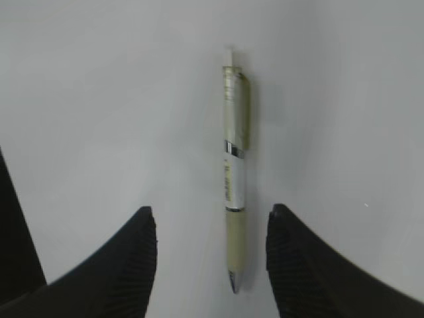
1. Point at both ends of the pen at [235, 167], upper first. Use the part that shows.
[236, 49] and [234, 293]
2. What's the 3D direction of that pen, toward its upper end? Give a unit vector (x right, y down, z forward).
x=0.00, y=-0.99, z=-0.13
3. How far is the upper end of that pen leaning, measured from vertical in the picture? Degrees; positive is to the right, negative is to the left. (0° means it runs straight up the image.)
1
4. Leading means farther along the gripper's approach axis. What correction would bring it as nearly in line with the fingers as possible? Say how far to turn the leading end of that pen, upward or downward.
Turn it downward by 71°.
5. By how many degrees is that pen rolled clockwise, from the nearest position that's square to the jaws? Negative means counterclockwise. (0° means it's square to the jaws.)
0
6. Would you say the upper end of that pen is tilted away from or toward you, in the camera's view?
Toward me.
